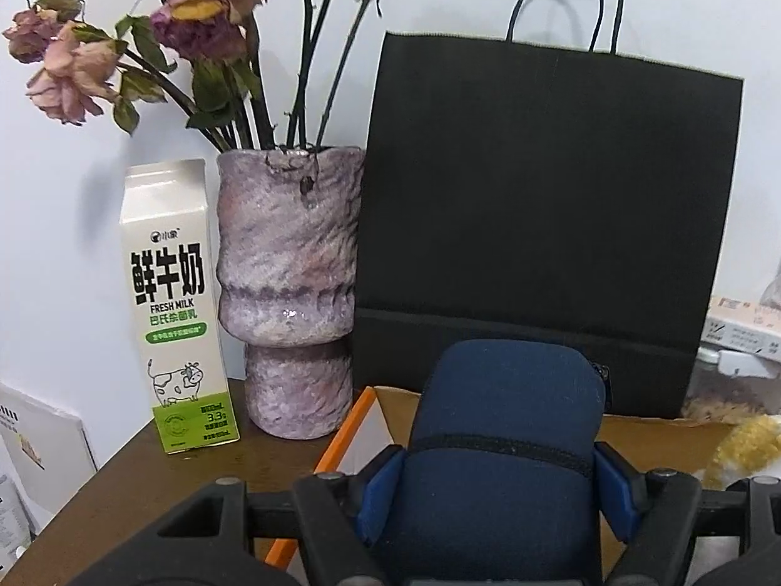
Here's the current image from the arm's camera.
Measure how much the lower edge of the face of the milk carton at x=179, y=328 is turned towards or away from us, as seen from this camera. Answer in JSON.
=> {"direction": "away", "degrees": 19}
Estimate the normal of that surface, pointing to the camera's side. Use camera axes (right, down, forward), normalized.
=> (0.40, 0.26, -0.88)
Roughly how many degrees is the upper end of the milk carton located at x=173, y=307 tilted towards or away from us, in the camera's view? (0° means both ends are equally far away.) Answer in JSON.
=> {"direction": "towards", "degrees": 16}
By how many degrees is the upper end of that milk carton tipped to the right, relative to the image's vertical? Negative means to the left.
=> -8
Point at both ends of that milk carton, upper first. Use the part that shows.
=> x=162, y=163 and x=203, y=448
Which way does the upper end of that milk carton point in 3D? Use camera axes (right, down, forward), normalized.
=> (-0.02, -0.96, -0.27)
